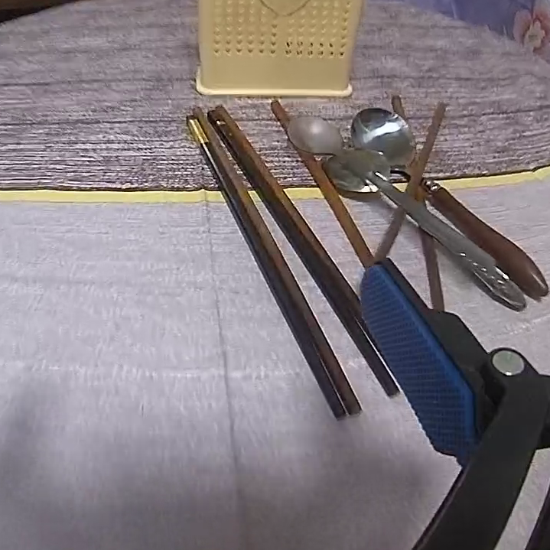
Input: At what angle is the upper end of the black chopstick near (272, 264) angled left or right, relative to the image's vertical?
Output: left by 28 degrees
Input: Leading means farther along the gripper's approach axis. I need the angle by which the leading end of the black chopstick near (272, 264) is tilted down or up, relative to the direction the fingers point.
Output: up by 14 degrees
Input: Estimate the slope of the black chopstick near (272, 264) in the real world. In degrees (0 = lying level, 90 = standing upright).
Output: 1 degree
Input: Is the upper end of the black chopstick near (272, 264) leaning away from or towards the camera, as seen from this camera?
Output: away from the camera
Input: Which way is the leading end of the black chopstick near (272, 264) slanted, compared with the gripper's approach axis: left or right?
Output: left
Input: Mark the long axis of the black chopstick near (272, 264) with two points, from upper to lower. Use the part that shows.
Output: (190, 110) and (350, 417)
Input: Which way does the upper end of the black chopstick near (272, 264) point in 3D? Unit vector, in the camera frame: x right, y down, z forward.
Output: x=-0.37, y=-0.71, z=0.60
